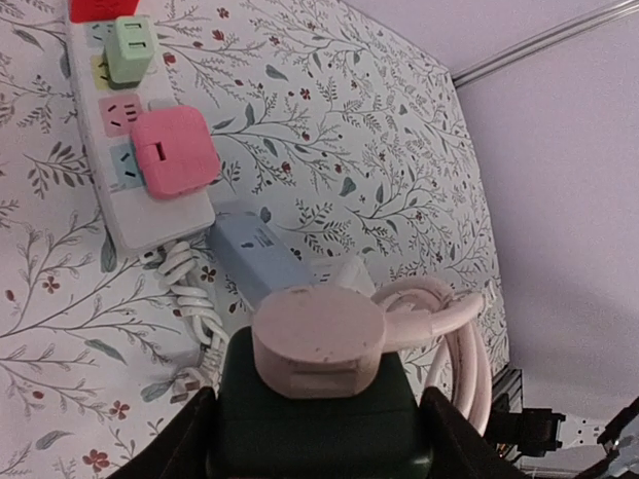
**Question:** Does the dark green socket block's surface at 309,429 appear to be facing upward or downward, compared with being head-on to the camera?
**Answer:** Up

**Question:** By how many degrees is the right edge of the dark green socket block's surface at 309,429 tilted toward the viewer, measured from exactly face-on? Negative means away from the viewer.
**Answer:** -1

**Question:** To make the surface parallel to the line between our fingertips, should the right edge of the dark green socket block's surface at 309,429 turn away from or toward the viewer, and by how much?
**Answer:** Turn it toward the viewer by 2 deg

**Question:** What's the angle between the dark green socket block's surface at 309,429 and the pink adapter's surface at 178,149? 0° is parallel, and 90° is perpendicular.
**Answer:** 52 deg

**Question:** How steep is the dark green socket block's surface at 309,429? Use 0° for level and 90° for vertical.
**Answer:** 51 deg

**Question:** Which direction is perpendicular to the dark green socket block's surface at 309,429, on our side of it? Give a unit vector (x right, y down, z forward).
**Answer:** (0.04, -0.79, -0.61)

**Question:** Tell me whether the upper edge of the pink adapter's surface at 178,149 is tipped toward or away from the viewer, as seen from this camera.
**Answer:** Away

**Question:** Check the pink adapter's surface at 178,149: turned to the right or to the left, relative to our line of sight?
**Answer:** Right

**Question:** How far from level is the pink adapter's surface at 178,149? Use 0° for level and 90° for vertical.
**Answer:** 7 deg

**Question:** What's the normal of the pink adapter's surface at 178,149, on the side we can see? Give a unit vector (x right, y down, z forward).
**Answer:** (0.57, -0.12, -0.81)

